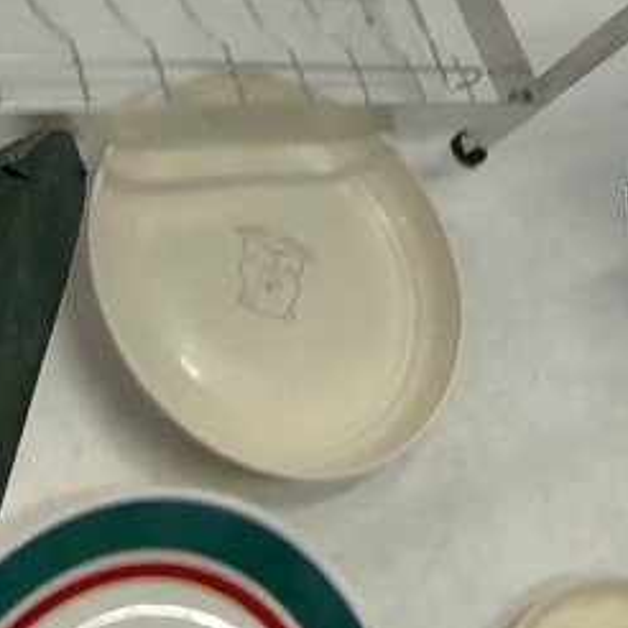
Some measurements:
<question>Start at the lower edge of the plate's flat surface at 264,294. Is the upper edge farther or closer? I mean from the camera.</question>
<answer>farther</answer>
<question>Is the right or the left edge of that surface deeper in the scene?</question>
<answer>right</answer>
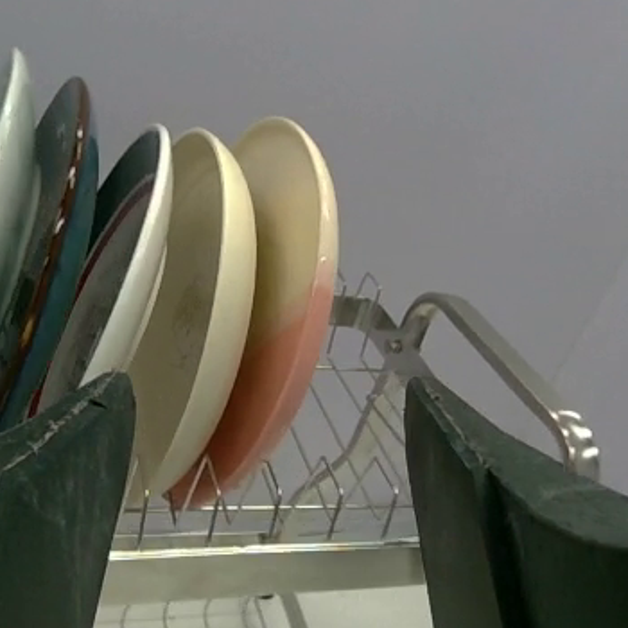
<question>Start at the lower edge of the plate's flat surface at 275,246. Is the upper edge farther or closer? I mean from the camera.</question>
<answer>farther</answer>
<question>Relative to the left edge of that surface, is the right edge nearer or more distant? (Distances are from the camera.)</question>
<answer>nearer</answer>
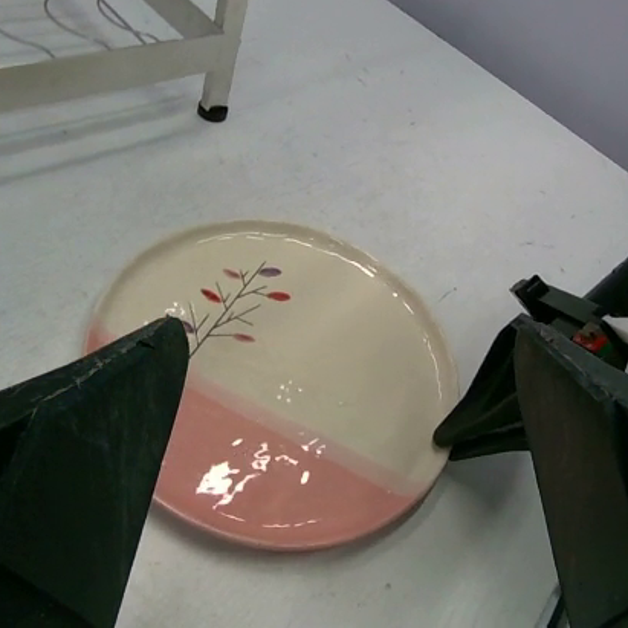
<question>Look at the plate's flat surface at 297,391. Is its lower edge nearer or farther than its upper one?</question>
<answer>nearer</answer>
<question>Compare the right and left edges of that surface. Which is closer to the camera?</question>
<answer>left</answer>
